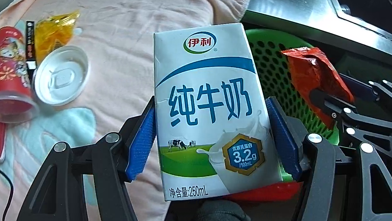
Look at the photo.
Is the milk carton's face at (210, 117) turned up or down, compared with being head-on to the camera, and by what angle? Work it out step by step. Normal (right, down, forward): (-0.08, -0.23, -0.97)
Result: up by 11°
